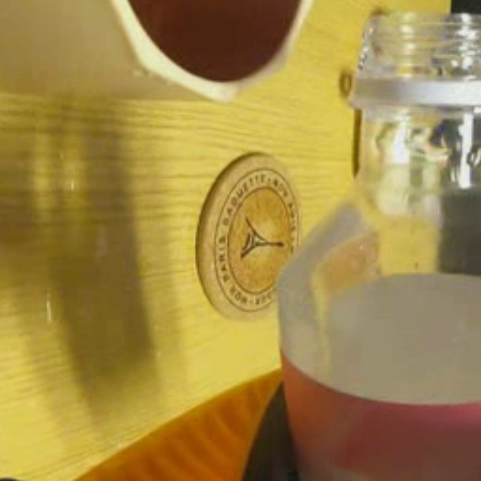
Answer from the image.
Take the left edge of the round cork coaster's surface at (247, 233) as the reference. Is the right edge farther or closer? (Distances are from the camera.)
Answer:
Farther.
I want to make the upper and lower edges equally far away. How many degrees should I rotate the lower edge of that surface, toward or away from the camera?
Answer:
Turn it 4 deg toward the camera.
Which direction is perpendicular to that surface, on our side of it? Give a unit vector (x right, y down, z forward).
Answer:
(0.76, 0.05, -0.65)
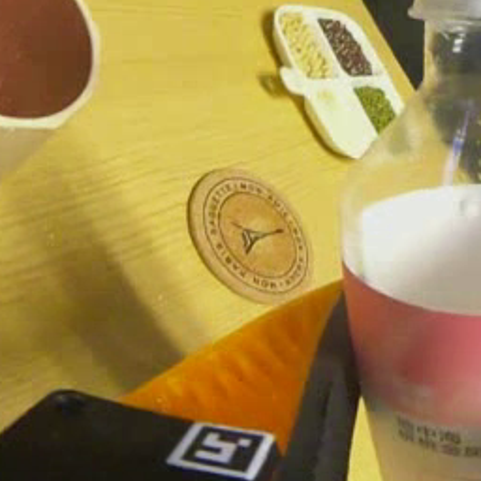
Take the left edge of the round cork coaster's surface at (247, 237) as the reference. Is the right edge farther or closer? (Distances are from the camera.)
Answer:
Farther.
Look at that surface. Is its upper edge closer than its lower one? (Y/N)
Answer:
N
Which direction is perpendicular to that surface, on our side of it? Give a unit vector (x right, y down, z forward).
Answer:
(0.51, -0.37, -0.78)
